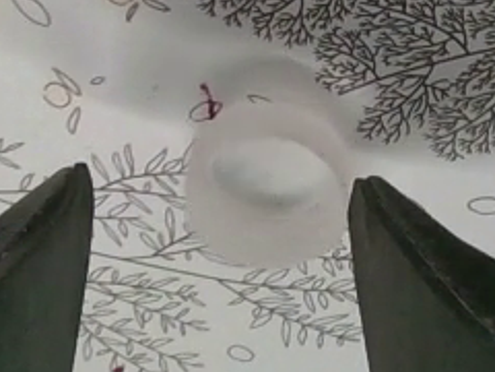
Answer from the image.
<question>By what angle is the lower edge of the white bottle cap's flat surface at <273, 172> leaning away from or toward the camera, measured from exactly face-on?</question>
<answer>Away by 40 deg.</answer>
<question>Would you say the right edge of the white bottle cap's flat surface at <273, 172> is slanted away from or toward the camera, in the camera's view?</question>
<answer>Toward.</answer>
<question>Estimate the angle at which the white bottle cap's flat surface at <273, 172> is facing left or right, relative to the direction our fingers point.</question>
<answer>Left by 10 deg.</answer>
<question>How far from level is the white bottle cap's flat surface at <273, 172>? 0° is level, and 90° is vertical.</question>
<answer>0 deg.</answer>
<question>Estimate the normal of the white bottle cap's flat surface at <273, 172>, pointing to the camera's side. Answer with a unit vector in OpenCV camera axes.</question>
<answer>[-0.15, 0.65, -0.75]</answer>
